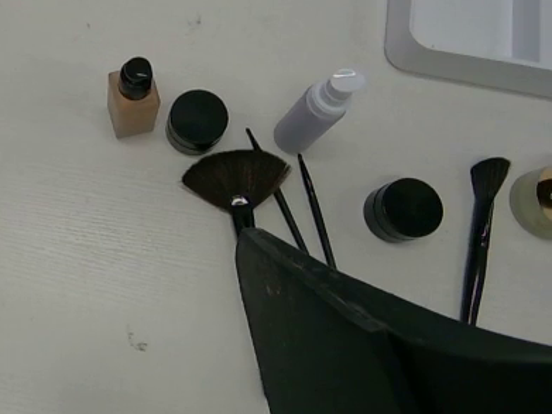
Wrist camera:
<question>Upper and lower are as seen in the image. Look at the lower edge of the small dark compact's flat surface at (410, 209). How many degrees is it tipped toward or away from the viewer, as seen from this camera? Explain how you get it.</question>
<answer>Normal (right, down, forward): (0.26, -0.19, -0.95)
Result: toward by 12 degrees</answer>
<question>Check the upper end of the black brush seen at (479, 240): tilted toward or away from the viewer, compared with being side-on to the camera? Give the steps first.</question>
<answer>Ends: upper (490, 156); lower (468, 324)
Axis, lower to upper (right, down, forward): (0.19, -0.96, 0.19)
Result: away</answer>
